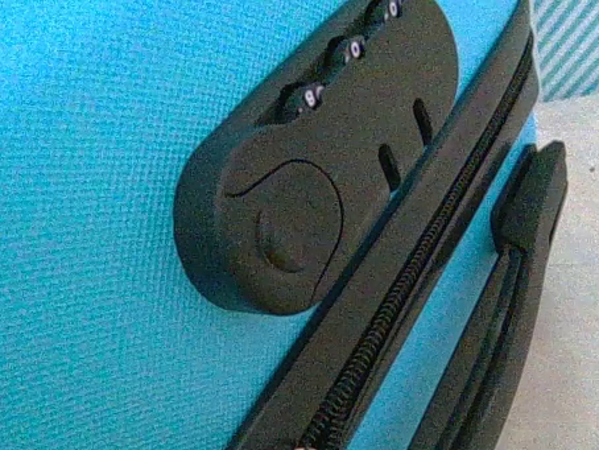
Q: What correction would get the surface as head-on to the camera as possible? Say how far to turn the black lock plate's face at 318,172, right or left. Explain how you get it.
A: Normal (right, down, forward): [0.70, -0.08, -0.71]
Result: Turn it left by 47 deg.
